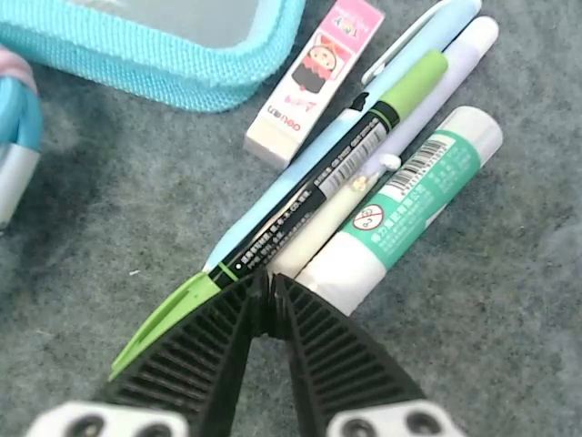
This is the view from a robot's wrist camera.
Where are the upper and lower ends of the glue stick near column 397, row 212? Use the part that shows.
column 486, row 113 and column 318, row 302
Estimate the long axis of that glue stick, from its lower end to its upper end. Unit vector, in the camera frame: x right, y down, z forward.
(0.68, -0.72, 0.15)
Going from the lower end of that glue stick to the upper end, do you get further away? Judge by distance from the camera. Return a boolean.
true
